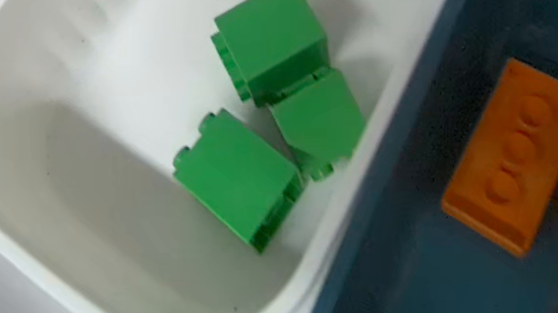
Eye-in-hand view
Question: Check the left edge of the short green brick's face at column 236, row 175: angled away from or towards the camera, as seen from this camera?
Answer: Away.

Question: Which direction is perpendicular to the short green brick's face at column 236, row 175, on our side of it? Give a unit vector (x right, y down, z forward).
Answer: x=-0.16, y=-0.26, z=-0.95

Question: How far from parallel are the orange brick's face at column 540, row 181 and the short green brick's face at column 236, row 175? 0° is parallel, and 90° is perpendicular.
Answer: 1 degree.

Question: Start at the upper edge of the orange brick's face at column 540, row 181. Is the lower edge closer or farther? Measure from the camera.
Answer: Closer.

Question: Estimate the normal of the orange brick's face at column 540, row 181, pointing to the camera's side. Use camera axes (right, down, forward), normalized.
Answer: x=-0.15, y=-0.25, z=-0.95

